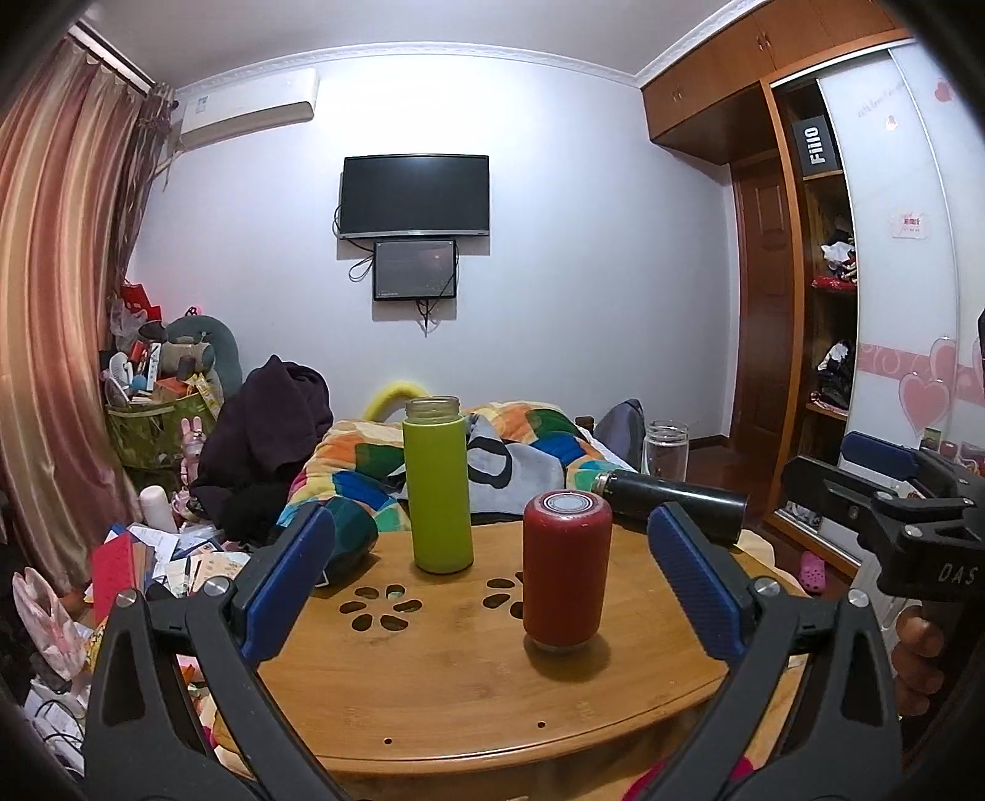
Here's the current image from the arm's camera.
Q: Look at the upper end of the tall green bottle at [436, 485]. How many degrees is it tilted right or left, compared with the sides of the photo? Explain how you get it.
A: Ends: upper [429, 396]; lower [446, 573]
Result: 5° left
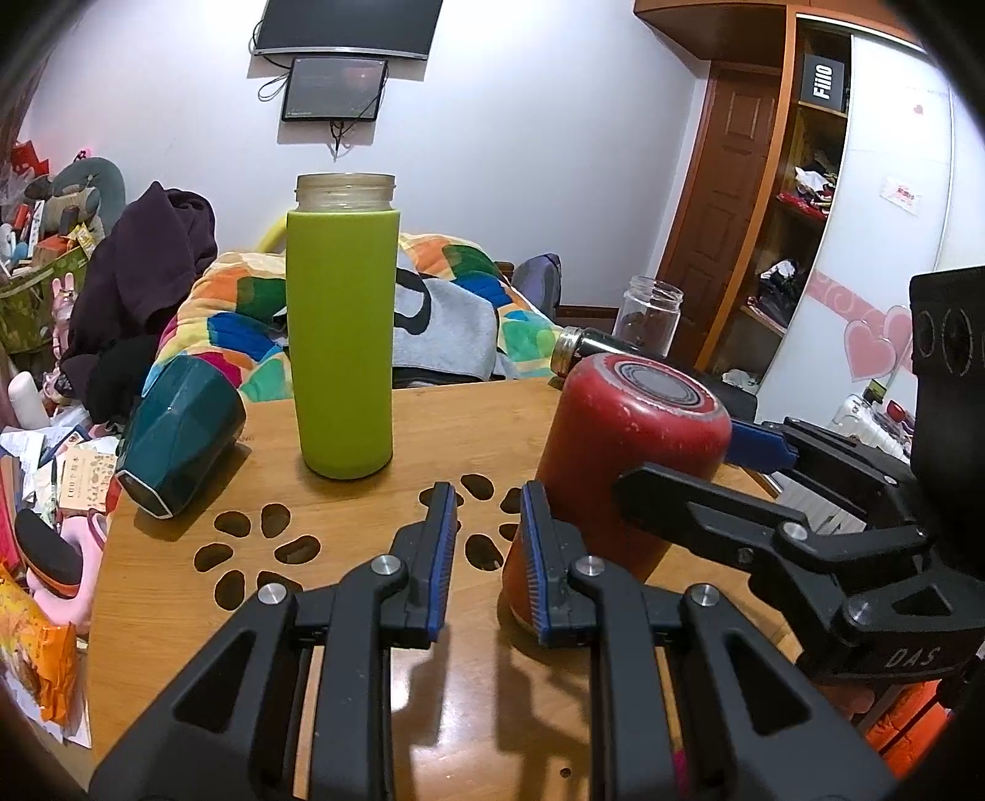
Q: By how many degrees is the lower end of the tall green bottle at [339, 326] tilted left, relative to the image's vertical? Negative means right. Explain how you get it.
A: Ends: lower [350, 479]; upper [346, 173]
Result: -1
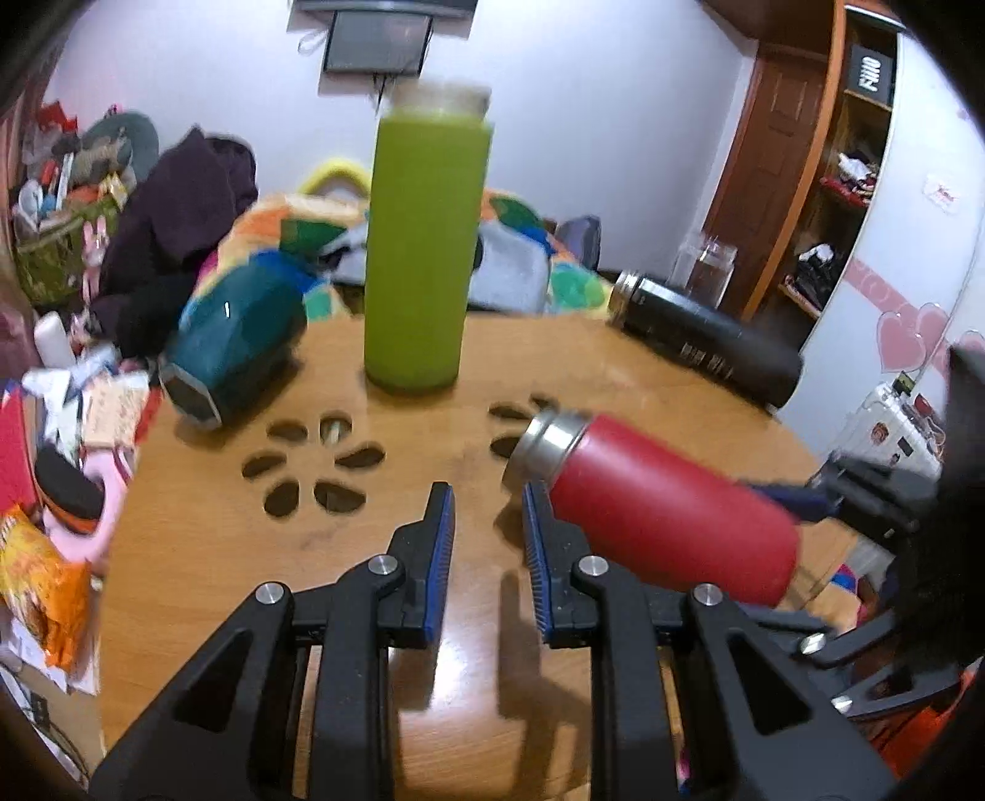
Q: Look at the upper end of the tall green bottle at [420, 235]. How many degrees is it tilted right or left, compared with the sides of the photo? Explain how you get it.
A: Ends: upper [442, 82]; lower [409, 392]
Result: 6° right
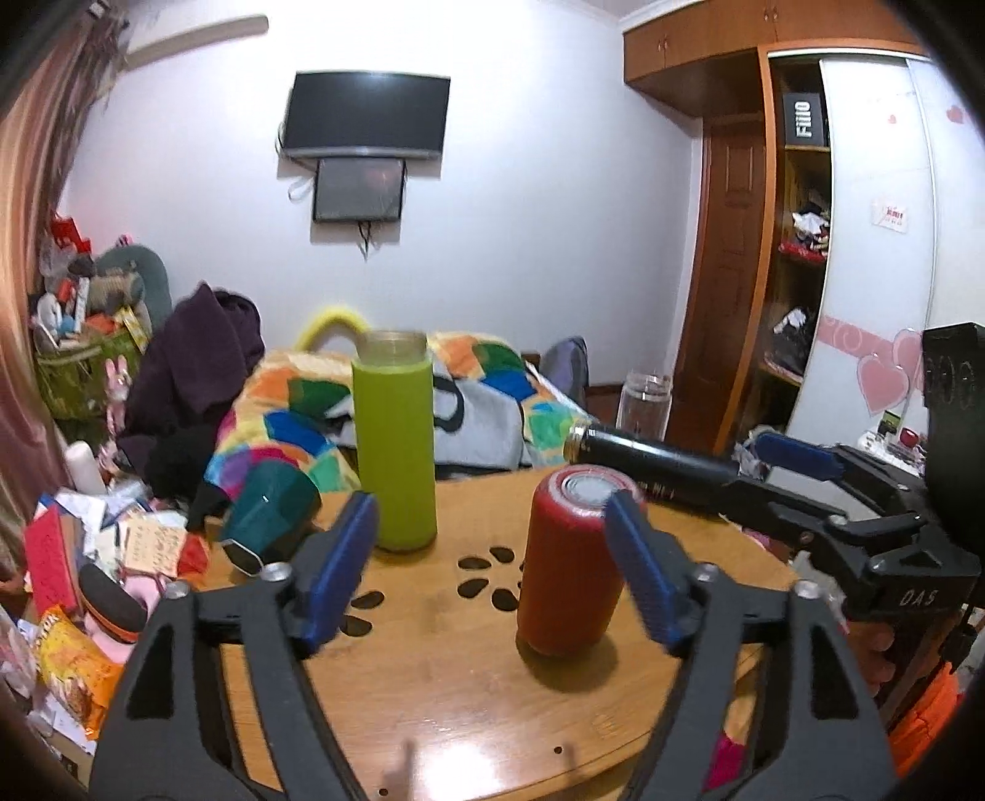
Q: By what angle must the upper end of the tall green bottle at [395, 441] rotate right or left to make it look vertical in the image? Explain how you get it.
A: Ends: upper [383, 329]; lower [414, 552]
Result: Turn it 8° right
